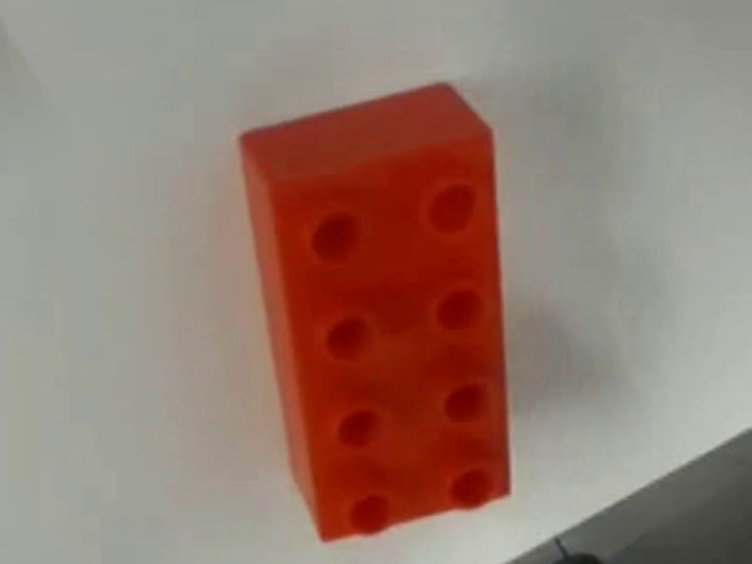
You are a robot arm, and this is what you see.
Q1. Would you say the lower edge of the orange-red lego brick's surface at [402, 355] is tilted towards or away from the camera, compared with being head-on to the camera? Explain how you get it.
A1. Normal (right, down, forward): [0.25, 0.40, -0.88]
Result: away from the camera

